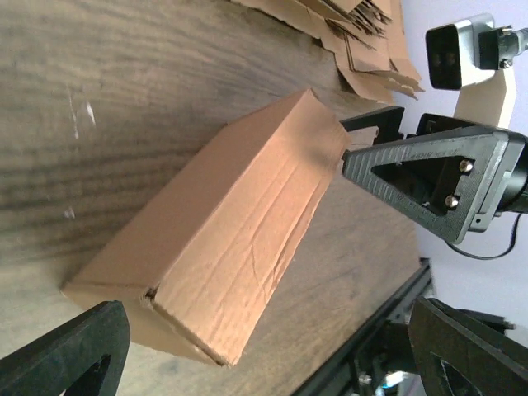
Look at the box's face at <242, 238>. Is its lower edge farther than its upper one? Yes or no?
No
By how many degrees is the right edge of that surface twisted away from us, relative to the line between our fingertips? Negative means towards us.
42
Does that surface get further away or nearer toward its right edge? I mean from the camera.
Further away
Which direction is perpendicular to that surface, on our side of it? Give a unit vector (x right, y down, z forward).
[0.65, -0.26, -0.71]
